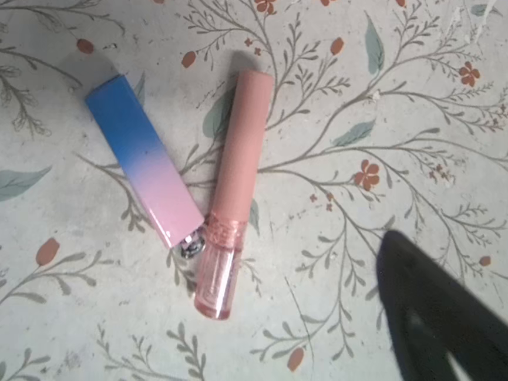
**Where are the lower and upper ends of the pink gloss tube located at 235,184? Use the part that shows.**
209,317 and 257,71

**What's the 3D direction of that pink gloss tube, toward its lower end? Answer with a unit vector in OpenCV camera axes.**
(-0.23, 0.95, 0.22)

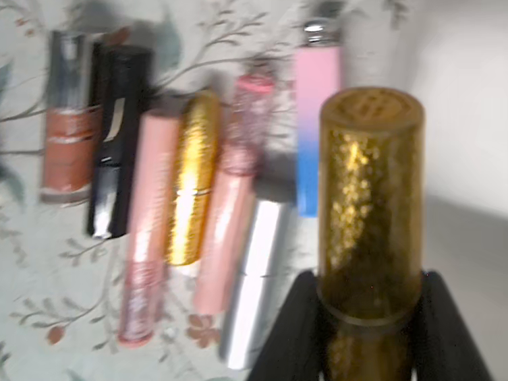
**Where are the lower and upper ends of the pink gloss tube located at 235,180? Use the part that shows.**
209,315 and 258,64

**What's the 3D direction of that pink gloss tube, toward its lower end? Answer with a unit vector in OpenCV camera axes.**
(-0.16, 0.92, 0.36)

